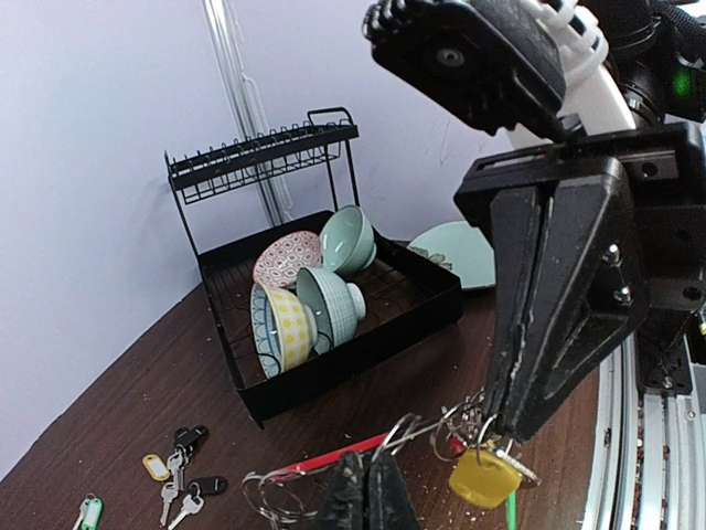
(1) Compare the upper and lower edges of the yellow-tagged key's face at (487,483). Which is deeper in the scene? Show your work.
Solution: Normal (right, down, forward): [-0.59, 0.29, -0.75]
Result: the lower edge
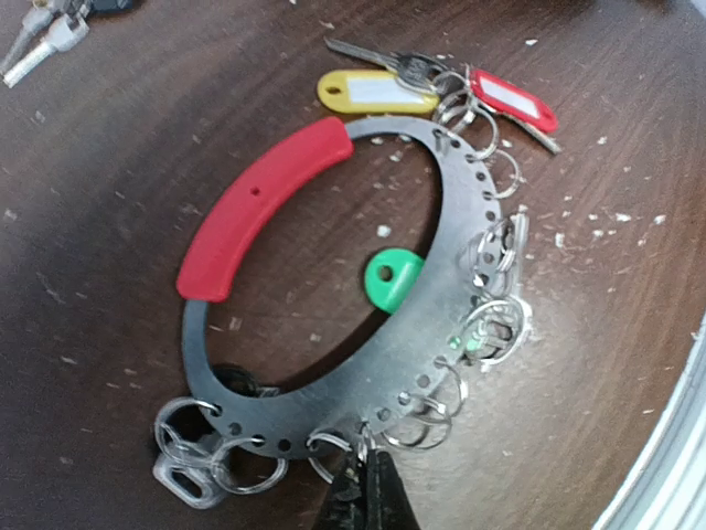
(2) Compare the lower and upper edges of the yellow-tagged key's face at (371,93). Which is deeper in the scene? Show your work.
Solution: Normal (right, down, forward): [0.11, -0.21, -0.97]
Result: the upper edge
